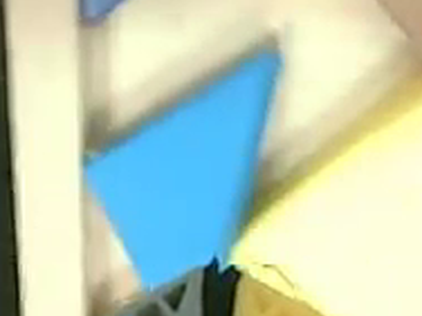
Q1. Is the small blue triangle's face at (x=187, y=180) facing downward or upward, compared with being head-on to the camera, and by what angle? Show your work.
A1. Normal (right, down, forward): [-0.10, 0.37, -0.92]
Result: 23° down

